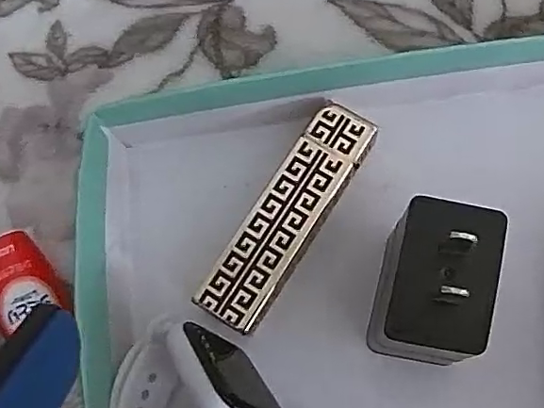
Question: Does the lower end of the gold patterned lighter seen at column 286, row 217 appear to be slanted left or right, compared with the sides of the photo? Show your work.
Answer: Ends: lower column 220, row 323; upper column 352, row 110
Result: Left

